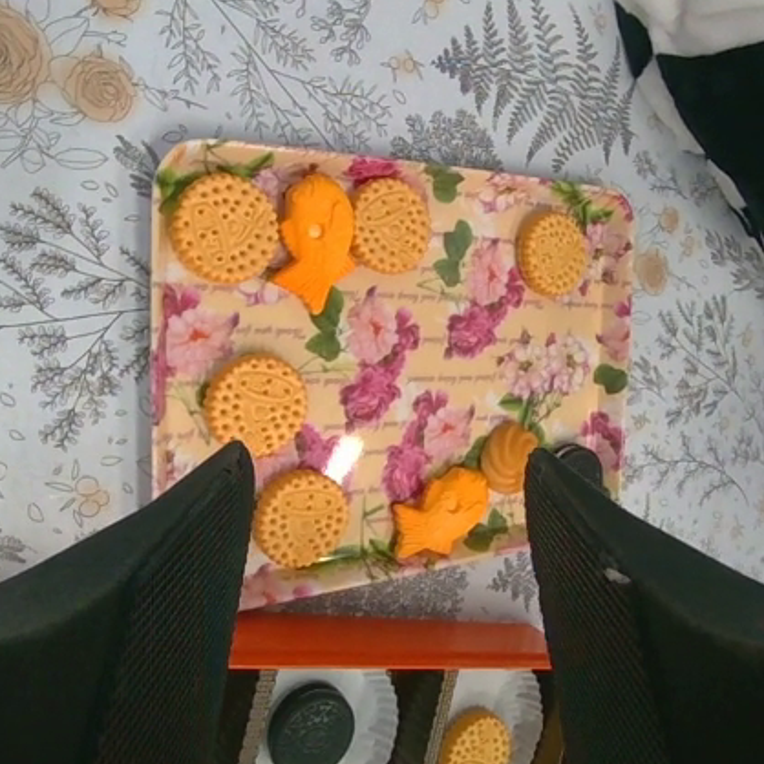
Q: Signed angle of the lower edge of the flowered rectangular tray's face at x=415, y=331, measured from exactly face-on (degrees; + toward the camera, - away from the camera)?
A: -3
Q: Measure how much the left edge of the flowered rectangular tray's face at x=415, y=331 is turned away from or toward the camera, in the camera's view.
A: 34° toward.
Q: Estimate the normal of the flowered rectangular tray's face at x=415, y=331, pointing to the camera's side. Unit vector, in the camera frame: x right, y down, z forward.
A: (0.53, 0.10, -0.84)
